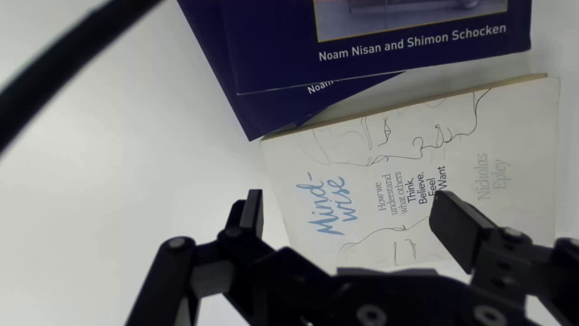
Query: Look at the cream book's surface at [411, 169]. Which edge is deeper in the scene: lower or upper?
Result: The lower edge
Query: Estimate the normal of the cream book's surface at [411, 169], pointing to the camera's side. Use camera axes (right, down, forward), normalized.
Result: x=-0.12, y=0.34, z=-0.93
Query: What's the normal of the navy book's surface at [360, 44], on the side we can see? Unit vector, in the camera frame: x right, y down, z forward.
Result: x=-0.11, y=0.31, z=-0.94
